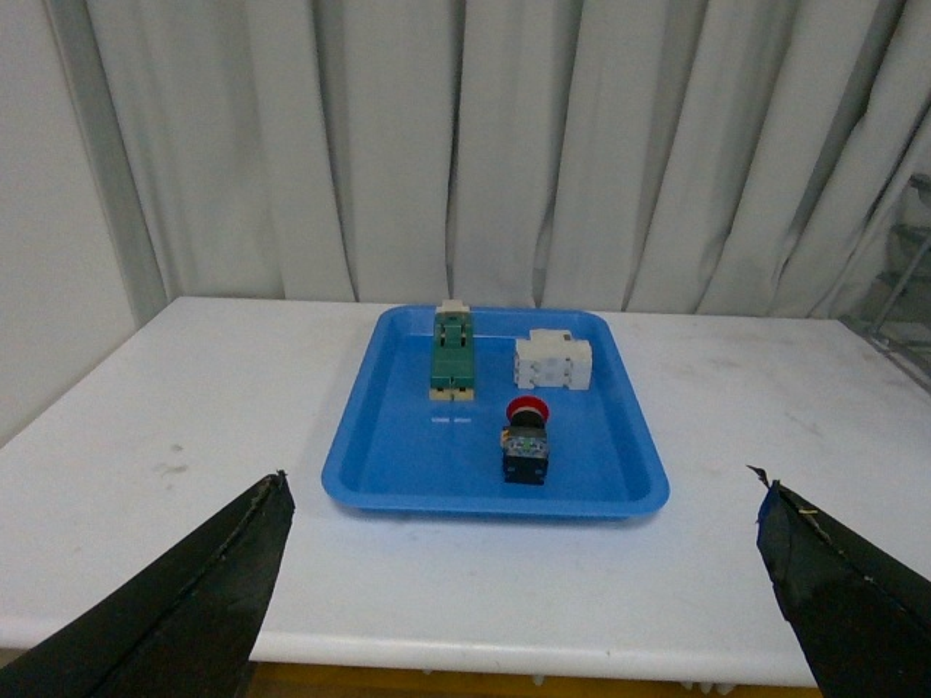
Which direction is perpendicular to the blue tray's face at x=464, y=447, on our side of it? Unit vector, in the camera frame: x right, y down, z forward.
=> [0.02, -0.86, -0.50]
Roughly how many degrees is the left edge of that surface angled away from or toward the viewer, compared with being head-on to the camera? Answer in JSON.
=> {"direction": "toward", "degrees": 2}
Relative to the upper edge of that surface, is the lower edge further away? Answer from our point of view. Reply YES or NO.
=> NO
